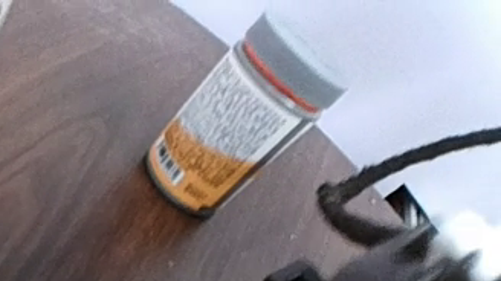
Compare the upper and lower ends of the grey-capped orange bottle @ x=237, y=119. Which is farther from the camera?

The lower end

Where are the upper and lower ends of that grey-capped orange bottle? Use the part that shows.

x=309, y=44 and x=166, y=195

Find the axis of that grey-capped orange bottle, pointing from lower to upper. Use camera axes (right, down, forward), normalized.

x=0.65, y=-0.64, z=-0.40

